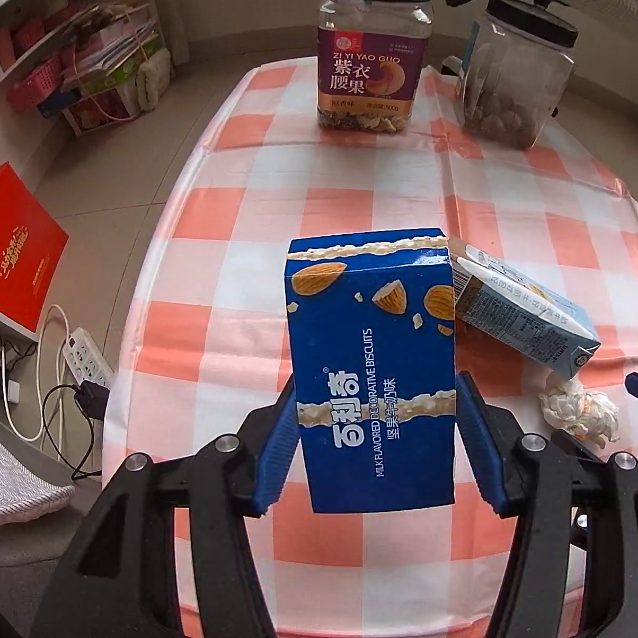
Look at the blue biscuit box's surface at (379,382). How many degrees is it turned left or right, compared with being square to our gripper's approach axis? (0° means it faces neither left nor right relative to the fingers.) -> 0°
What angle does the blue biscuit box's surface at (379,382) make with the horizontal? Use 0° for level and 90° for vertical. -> 27°
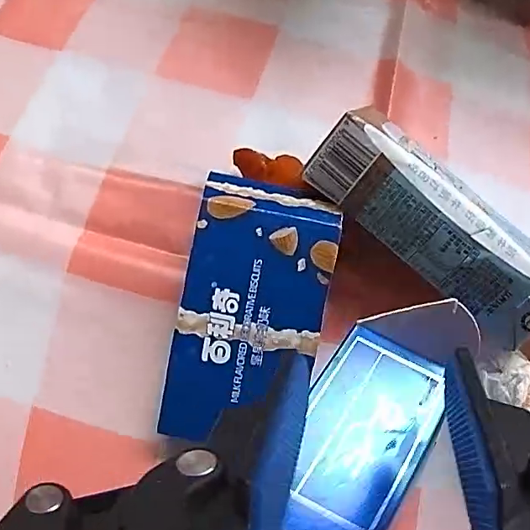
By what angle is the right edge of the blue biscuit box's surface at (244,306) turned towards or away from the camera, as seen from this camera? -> away from the camera by 4°
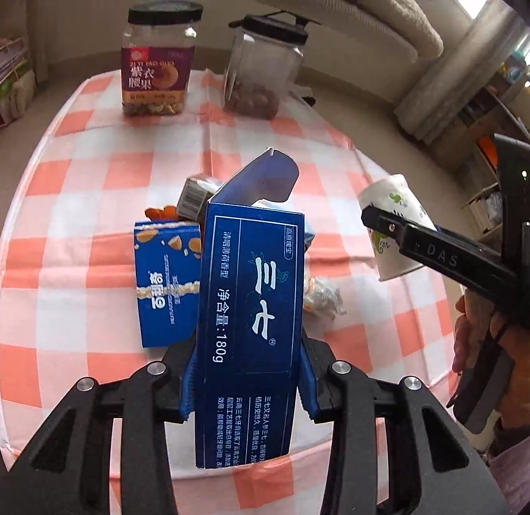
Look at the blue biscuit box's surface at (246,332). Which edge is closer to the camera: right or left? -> the left edge
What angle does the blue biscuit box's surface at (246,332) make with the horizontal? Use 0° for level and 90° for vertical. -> 17°
